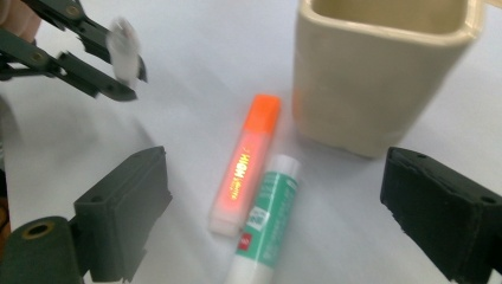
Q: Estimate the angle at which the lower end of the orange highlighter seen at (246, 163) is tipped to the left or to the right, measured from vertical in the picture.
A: 19° left
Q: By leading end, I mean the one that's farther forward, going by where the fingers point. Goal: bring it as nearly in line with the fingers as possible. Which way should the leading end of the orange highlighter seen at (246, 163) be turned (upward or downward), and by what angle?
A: Turn it 41° down
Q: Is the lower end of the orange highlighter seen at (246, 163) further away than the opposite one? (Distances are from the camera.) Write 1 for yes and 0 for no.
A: 0
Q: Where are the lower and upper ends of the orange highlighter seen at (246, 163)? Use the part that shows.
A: (221, 234) and (270, 94)
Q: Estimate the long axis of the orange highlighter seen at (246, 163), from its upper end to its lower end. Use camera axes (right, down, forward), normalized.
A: [-0.29, 0.82, -0.49]
